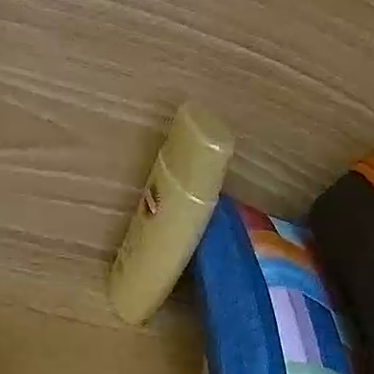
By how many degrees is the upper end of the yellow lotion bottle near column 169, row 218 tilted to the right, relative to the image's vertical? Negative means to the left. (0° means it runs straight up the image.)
23

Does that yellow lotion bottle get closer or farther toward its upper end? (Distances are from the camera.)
Closer

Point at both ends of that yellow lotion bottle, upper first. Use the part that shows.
column 210, row 113 and column 121, row 320

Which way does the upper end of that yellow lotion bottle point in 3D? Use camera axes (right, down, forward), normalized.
x=0.38, y=-0.81, z=-0.45

